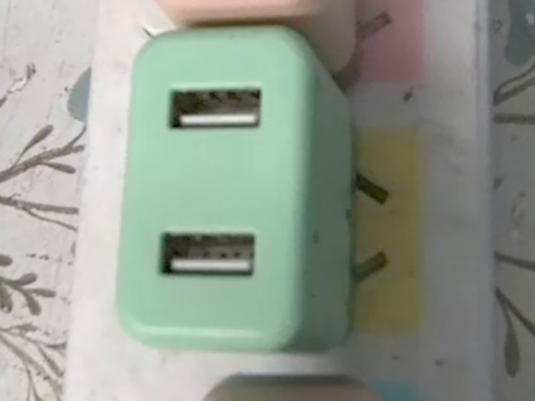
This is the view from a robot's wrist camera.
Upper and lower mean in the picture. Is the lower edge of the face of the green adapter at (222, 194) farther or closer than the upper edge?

Closer.

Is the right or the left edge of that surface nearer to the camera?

Right.

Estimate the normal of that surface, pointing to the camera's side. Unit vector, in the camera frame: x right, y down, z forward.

x=-0.23, y=-0.14, z=-0.96

